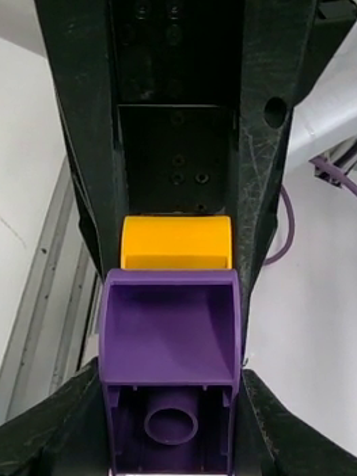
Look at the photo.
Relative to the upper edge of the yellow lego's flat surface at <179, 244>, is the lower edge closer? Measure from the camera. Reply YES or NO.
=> YES
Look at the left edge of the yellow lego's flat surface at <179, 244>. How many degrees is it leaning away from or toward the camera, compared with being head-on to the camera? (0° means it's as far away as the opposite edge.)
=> Away by 1 degree
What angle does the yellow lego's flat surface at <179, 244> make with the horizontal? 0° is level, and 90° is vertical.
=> 26 degrees
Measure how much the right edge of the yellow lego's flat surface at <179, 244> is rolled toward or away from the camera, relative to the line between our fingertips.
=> Away by 1 degree
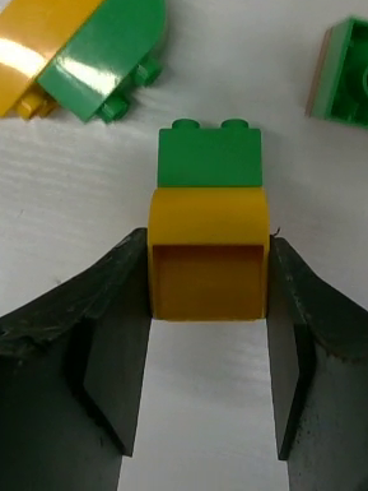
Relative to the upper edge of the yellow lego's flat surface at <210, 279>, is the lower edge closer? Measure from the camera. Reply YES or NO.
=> NO
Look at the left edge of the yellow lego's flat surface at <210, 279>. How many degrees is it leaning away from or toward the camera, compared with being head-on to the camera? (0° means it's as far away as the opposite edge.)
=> 0 degrees
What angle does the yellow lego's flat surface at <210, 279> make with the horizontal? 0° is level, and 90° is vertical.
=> 9 degrees
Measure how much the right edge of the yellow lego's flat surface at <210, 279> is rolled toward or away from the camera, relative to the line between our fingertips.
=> Away by 2 degrees
